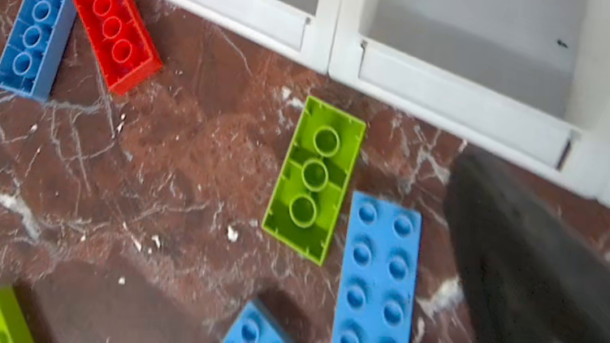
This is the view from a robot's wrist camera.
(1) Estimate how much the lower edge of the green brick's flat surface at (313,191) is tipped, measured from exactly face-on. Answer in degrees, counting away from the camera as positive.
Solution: -1
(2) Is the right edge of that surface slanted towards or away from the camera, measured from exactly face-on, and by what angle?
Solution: 4 degrees towards.
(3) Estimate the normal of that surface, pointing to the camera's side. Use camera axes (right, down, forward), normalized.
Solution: (-0.09, -0.05, -0.99)
